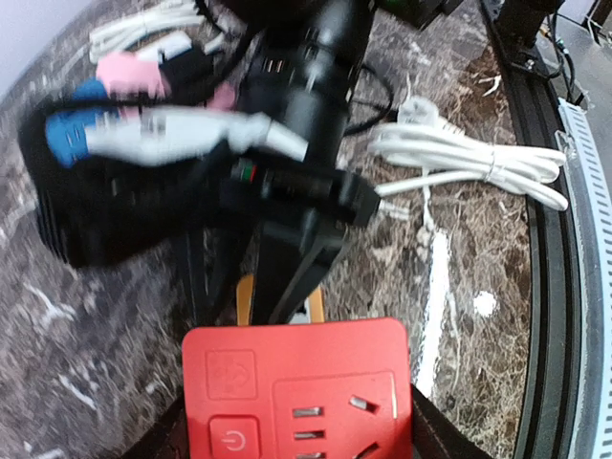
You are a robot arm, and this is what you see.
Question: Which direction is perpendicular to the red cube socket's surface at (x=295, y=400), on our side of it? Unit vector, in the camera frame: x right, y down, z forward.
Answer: x=0.04, y=-0.30, z=-0.95

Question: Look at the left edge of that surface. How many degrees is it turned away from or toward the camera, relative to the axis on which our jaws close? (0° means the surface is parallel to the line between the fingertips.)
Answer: 2° toward.

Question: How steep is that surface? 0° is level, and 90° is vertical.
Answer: 8°.

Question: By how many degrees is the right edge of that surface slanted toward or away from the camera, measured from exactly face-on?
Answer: 1° away.

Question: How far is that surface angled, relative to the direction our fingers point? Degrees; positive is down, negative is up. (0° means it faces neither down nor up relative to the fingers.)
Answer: -41

